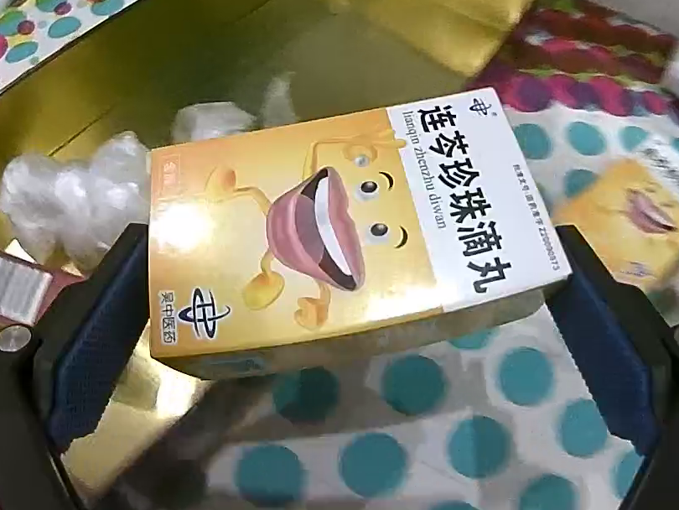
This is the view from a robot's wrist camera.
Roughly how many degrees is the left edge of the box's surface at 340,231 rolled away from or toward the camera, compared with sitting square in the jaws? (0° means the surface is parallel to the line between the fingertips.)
3 degrees away.
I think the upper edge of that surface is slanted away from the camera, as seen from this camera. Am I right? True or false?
True.
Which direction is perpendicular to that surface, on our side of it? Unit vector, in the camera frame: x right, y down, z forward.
(-0.07, -0.35, -0.93)
